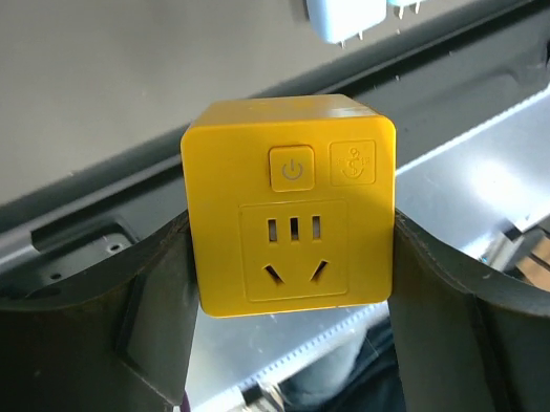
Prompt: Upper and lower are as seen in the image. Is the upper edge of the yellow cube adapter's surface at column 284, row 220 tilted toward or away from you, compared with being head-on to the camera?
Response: Toward

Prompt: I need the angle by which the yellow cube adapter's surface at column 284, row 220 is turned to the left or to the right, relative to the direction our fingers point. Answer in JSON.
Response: {"direction": "right", "degrees": 8}

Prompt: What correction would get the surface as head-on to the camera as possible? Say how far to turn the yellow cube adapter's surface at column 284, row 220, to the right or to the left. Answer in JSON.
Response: {"turn": "left", "degrees": 5}

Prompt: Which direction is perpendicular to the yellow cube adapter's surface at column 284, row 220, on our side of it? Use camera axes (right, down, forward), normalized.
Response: x=0.05, y=0.31, z=-0.95

